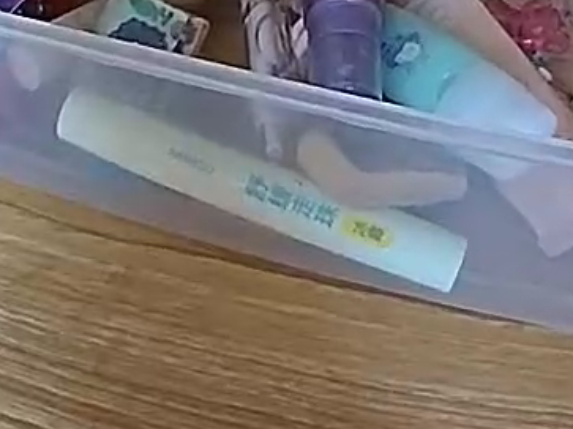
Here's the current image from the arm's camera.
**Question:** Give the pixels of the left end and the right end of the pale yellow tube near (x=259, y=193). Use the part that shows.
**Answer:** (x=60, y=109) and (x=461, y=267)

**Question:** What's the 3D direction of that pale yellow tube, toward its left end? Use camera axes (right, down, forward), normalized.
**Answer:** x=-0.93, y=-0.37, z=0.07

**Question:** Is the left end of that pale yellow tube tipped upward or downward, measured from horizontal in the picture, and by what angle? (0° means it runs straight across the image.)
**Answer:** Upward by 22°

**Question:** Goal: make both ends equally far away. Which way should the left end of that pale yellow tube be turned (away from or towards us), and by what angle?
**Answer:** Turn it towards us by 6°

